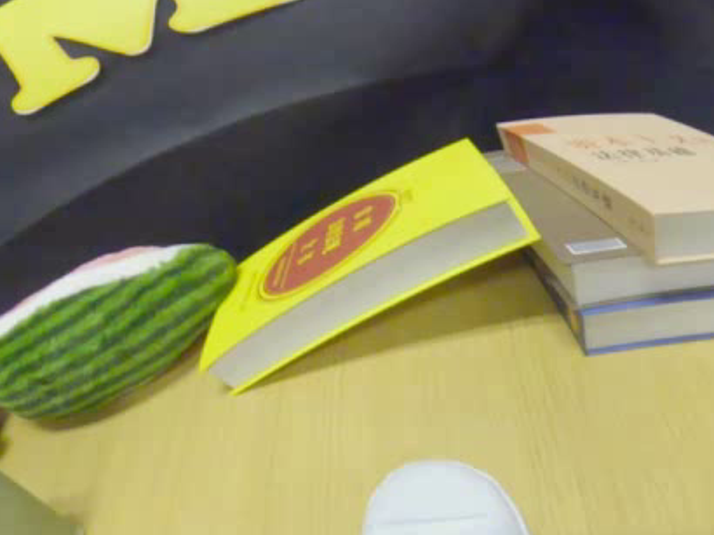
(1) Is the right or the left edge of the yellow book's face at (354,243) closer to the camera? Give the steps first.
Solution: Normal (right, down, forward): (-0.64, -0.66, -0.39)
Result: the right edge
